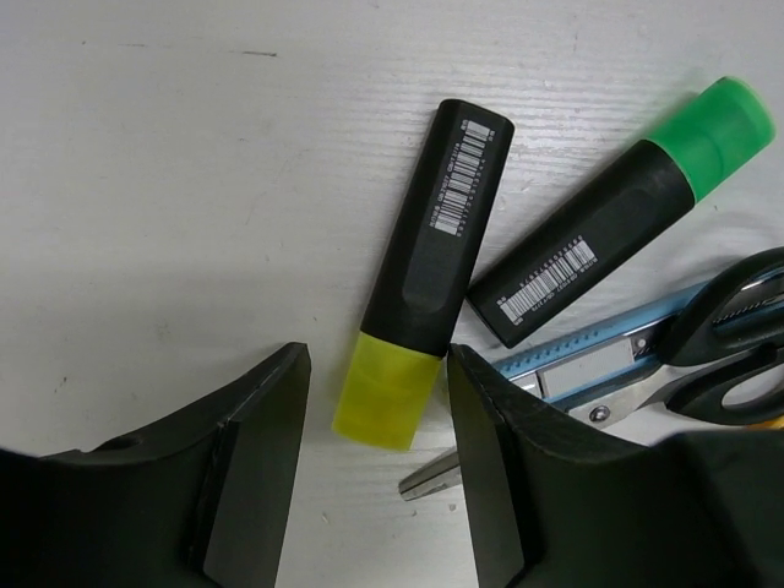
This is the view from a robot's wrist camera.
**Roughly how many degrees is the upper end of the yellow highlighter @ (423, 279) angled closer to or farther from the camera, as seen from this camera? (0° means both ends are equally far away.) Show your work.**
Ends: upper (483, 108); lower (364, 443)
Axis, lower to upper (right, down, forward): x=0.33, y=-0.94, z=-0.06
Result: 0°

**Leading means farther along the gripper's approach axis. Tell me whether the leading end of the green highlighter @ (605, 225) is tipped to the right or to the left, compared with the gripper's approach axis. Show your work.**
Ends: right (760, 97); left (485, 323)
Axis, left to right (right, down, forward): x=0.77, y=-0.64, z=-0.05
Fingers: x=0.00, y=-0.77, z=0.64
Result: To the right

